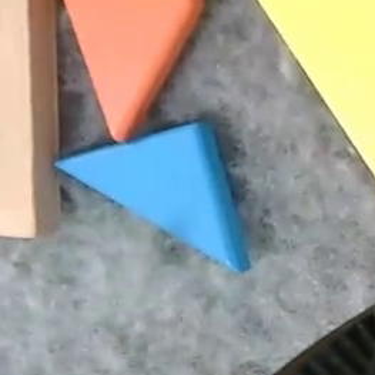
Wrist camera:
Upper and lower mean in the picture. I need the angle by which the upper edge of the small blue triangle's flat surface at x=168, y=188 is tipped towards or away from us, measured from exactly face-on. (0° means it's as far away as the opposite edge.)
11 deg towards.

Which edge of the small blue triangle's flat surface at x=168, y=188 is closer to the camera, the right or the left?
Right.

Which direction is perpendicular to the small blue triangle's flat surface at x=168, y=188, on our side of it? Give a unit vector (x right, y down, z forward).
(-0.44, 0.16, -0.88)

